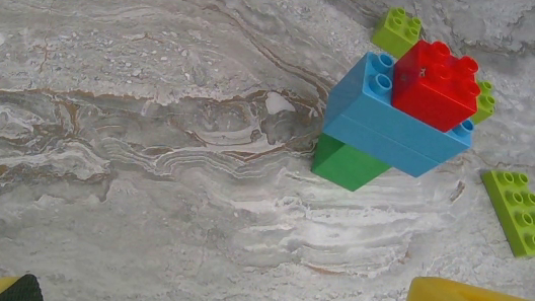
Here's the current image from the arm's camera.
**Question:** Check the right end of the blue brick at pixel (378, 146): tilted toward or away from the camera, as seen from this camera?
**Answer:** Away.

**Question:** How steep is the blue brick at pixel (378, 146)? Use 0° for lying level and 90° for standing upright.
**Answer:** 6 deg.

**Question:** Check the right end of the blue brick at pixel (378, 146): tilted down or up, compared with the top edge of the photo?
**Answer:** Down.

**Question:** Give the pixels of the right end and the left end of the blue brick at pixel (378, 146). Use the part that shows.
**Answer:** (433, 173) and (327, 121)

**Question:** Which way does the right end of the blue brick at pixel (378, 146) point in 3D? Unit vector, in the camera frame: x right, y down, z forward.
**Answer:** x=0.89, y=0.45, z=0.08

